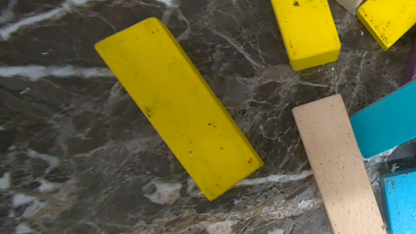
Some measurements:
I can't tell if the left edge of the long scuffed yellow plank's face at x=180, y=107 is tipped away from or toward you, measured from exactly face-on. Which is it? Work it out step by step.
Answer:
Normal (right, down, forward): (-0.28, -0.07, -0.96)
Result: away
